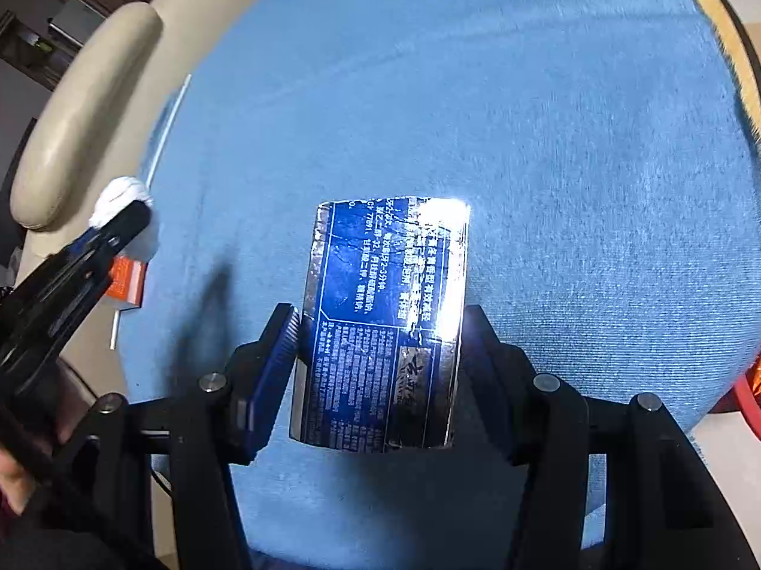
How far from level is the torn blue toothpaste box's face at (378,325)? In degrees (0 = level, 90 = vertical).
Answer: 23°
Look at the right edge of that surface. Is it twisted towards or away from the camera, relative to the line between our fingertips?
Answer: towards the camera
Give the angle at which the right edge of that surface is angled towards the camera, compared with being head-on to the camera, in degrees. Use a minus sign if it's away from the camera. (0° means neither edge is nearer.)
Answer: 10
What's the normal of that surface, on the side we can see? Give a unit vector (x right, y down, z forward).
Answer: [-0.17, -0.15, -0.97]
